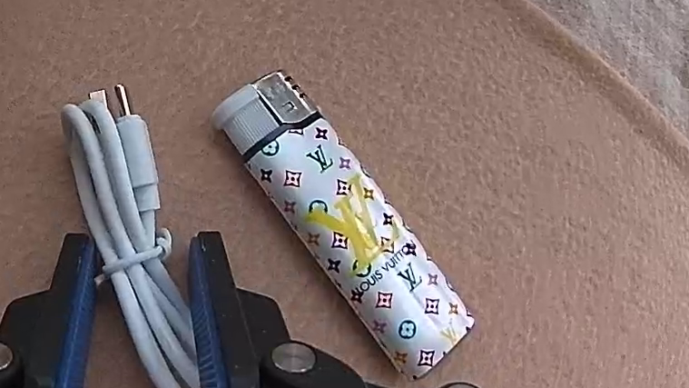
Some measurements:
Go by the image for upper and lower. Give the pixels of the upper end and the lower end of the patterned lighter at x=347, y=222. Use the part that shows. x=244, y=84 and x=443, y=362
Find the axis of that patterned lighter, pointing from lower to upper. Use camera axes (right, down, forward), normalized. [-0.60, -0.80, 0.03]
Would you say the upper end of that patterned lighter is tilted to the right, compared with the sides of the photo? Nope
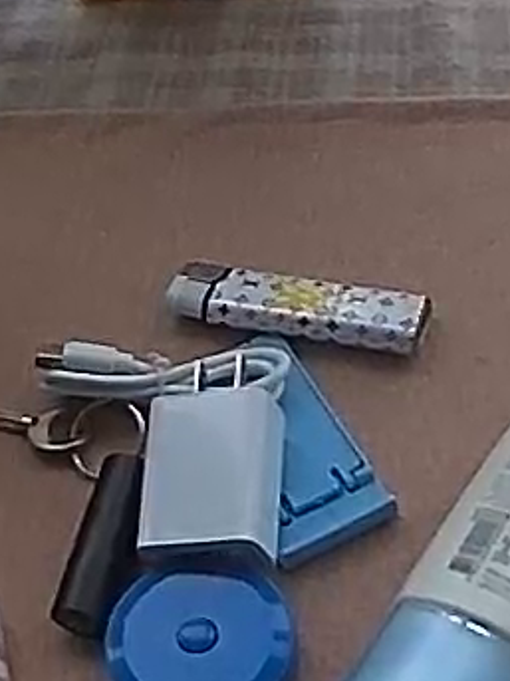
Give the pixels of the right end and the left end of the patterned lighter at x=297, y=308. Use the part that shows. x=427, y=329 and x=166, y=286
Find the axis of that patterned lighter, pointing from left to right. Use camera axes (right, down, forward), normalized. [0.94, 0.16, -0.31]
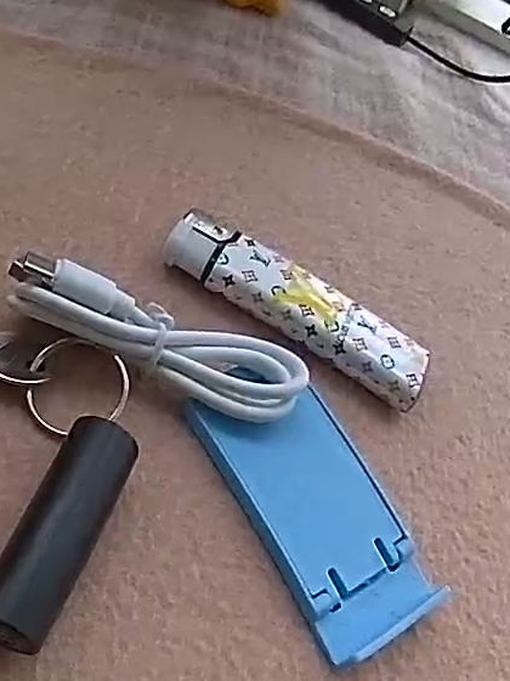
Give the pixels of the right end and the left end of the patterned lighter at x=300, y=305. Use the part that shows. x=422, y=390 and x=173, y=228
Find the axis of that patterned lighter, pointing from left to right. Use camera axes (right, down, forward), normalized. [0.85, 0.52, -0.03]
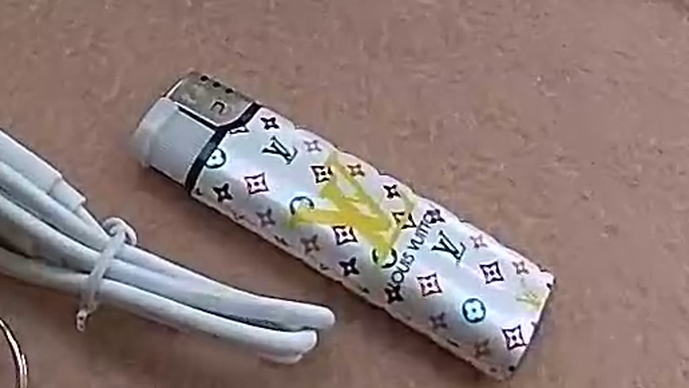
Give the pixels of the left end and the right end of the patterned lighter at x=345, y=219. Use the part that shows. x=147, y=104 and x=536, y=341
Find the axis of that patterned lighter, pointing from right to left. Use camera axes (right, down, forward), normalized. [-0.86, -0.49, 0.12]
